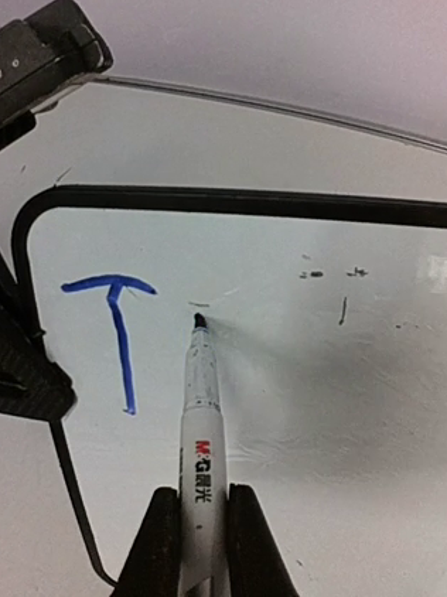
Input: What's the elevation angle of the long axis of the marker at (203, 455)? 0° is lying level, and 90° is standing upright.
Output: 17°
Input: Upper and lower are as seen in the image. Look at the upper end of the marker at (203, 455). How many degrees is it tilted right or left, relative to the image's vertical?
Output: left by 1°
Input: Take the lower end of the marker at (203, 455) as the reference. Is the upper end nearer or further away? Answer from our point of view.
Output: further away
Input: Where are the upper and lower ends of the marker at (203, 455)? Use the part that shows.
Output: (201, 314) and (205, 596)
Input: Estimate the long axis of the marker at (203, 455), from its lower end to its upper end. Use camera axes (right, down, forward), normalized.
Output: x=-0.05, y=-0.55, z=0.83
